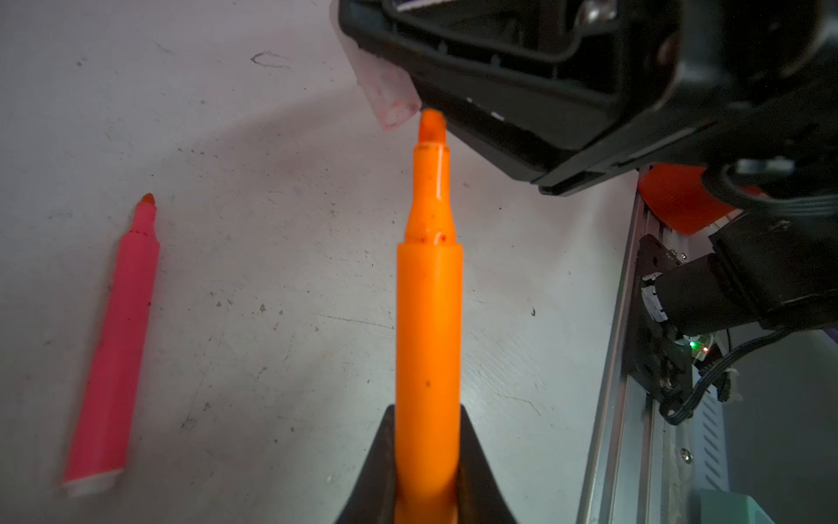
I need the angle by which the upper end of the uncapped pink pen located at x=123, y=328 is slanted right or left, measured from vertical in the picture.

11° right

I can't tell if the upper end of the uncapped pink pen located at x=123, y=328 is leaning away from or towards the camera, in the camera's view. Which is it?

away from the camera

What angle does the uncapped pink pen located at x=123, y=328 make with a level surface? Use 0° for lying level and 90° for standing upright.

2°

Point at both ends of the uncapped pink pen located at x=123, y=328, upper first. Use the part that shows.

x=149, y=193 and x=92, y=494

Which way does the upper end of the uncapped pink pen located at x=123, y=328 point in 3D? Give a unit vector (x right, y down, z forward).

[-0.19, -0.91, 0.37]

